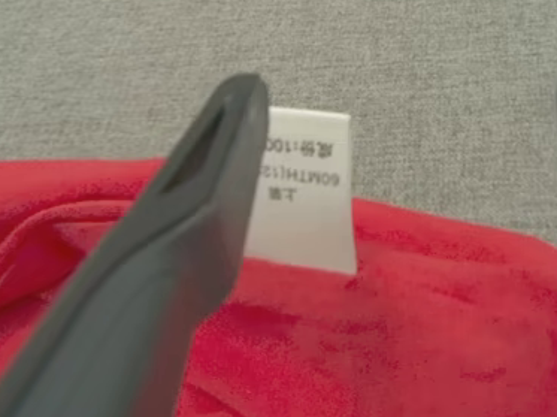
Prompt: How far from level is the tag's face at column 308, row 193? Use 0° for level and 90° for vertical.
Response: 64 degrees

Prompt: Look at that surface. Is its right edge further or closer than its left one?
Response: Closer

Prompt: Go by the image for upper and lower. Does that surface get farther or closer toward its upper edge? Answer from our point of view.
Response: Closer

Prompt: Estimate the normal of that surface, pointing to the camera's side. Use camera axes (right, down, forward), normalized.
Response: x=-0.35, y=0.51, z=-0.78

